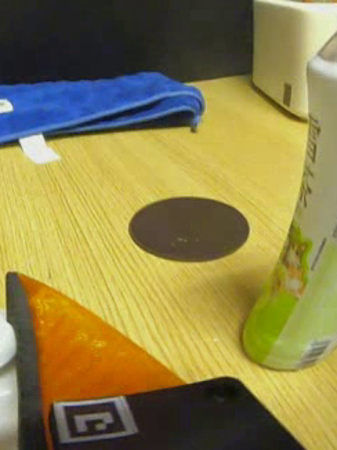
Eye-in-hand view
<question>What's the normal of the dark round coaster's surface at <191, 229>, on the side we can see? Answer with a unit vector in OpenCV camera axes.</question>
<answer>x=0.05, y=-0.81, z=-0.59</answer>
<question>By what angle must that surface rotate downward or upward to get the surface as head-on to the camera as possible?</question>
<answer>Turn it down by 53 degrees.</answer>
